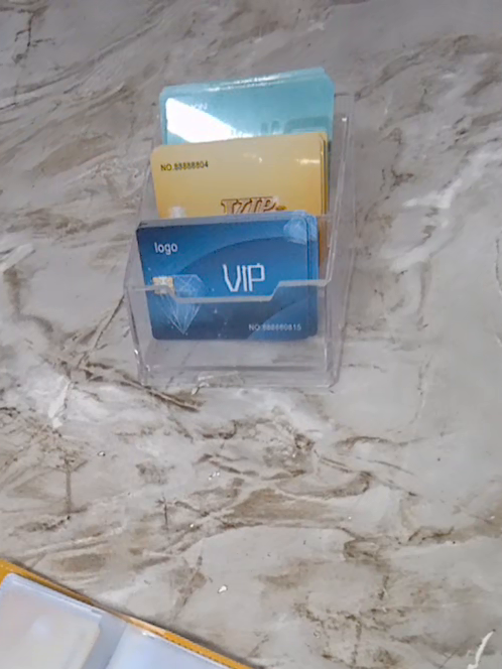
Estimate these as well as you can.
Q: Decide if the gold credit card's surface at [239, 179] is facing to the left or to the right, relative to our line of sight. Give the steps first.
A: Normal (right, down, forward): x=-0.23, y=-0.18, z=-0.96
Result: Left.
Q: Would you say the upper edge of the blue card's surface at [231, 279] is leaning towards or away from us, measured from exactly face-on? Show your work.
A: Normal (right, down, forward): x=-0.22, y=0.40, z=-0.89
Result: Towards.
